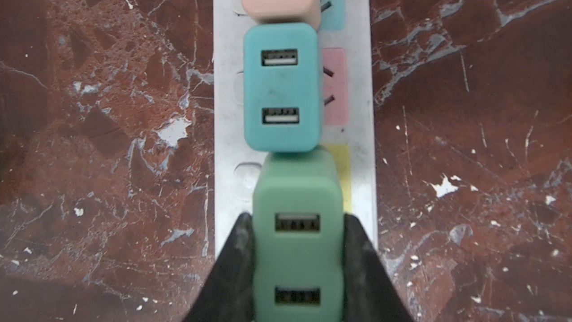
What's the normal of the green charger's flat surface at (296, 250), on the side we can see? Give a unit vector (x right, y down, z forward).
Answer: (-0.07, 0.23, -0.97)
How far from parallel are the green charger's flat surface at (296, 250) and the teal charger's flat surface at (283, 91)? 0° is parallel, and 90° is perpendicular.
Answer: 5 degrees
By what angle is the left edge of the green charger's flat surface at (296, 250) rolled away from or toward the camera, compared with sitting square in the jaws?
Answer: away by 3 degrees
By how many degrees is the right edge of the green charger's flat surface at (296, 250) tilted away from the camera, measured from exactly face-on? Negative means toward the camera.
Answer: -2
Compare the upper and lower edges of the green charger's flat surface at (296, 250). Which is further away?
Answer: lower
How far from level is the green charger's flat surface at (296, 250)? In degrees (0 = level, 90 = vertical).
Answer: 5 degrees
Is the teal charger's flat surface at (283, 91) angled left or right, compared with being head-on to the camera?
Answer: left
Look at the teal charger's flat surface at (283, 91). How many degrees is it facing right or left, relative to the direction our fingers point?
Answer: left by 9 degrees
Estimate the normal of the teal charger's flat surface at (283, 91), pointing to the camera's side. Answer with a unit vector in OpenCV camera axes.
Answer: (-0.15, 0.23, -0.96)
